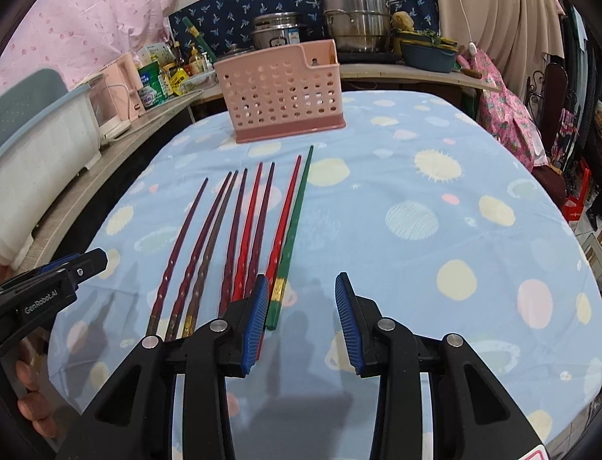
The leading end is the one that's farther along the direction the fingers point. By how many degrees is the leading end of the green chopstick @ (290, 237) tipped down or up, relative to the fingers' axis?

32 degrees up

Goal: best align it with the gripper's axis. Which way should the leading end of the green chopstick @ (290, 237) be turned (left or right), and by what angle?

turn it 10 degrees left

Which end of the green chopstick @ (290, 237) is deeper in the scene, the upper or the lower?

upper

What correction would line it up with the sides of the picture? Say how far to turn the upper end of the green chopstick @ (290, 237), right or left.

turn it 13 degrees left

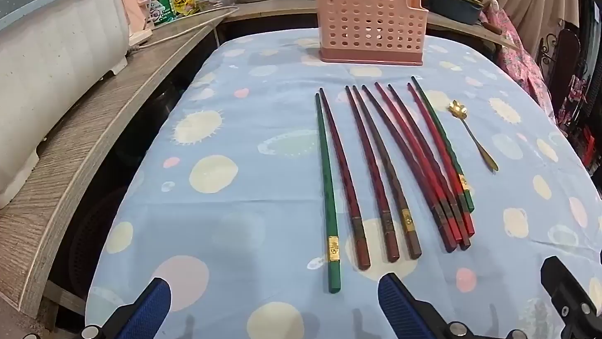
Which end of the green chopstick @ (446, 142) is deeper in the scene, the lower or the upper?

upper

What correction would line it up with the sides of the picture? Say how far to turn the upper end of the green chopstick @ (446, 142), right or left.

turn it 24 degrees right

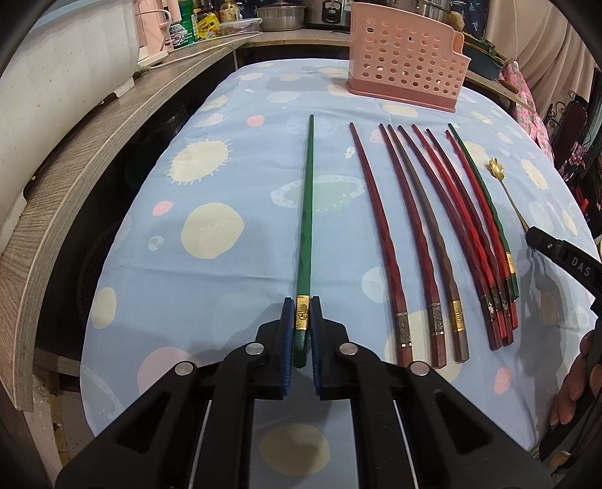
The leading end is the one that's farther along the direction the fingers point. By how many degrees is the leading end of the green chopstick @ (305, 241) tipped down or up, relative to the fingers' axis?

43 degrees up

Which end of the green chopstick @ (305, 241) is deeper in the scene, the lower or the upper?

upper

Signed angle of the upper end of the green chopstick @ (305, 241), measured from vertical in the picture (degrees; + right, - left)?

3

